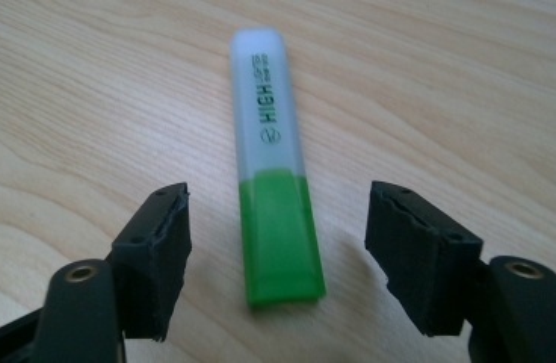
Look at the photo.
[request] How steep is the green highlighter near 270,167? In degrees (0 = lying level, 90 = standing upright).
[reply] 2°.
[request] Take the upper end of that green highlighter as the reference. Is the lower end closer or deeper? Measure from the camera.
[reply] Closer.
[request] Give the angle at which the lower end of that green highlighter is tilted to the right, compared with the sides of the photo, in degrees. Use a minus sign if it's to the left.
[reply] 6
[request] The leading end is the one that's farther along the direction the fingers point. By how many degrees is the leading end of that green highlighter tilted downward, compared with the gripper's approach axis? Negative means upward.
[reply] -46
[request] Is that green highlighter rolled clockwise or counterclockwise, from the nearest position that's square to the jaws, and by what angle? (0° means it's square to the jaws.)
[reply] CCW by 6°.
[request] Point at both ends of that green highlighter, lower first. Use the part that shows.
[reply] 285,303 and 254,27
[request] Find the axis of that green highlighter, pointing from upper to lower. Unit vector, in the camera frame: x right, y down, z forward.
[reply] (0.11, 0.89, -0.44)
